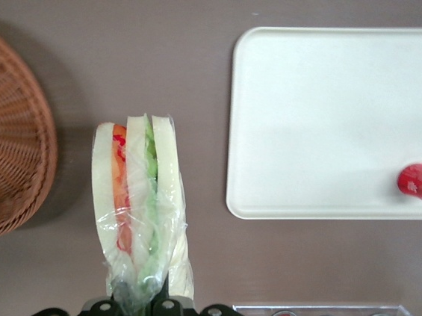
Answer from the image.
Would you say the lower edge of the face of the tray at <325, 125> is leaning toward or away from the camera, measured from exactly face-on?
Away.
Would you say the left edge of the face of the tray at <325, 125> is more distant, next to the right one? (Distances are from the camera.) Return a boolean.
False
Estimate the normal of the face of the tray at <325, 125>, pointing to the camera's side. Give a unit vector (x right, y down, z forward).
(0.10, 0.24, -0.97)
